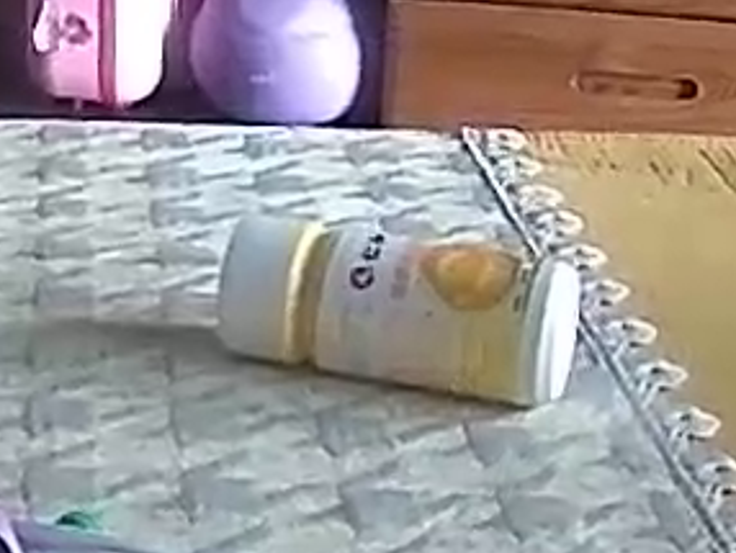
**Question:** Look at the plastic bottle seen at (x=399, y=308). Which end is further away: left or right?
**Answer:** The left end

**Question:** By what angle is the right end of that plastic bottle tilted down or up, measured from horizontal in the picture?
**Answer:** 9 degrees down

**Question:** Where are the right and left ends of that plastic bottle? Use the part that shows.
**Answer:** (x=578, y=337) and (x=218, y=280)

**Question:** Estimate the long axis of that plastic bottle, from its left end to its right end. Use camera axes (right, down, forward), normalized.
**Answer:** [0.96, 0.14, -0.25]

